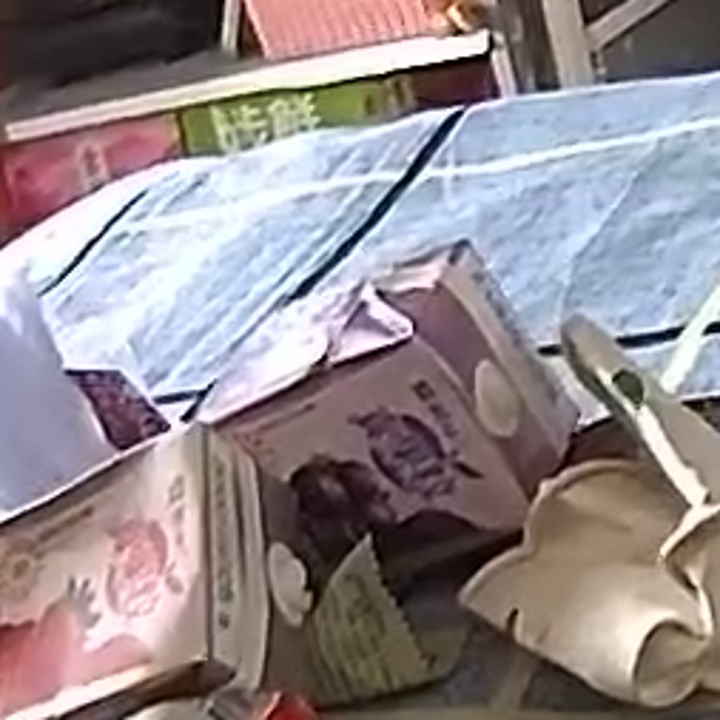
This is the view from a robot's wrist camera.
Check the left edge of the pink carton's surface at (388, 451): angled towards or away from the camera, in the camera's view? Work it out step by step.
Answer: Normal (right, down, forward): x=-0.38, y=0.50, z=-0.78
Result: Away from the camera
